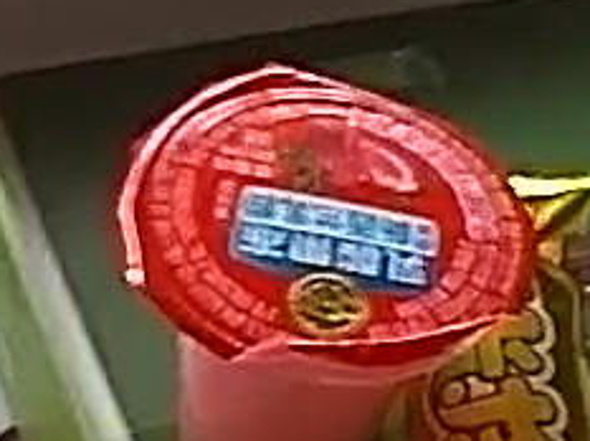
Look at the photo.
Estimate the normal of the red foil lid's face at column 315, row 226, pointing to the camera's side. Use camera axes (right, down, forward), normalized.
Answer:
[0.15, -0.68, -0.72]
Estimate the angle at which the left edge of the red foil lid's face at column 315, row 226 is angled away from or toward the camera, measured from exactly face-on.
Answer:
Toward by 13°
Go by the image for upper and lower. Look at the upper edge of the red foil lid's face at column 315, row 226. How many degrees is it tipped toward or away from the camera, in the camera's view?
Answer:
Away by 43°
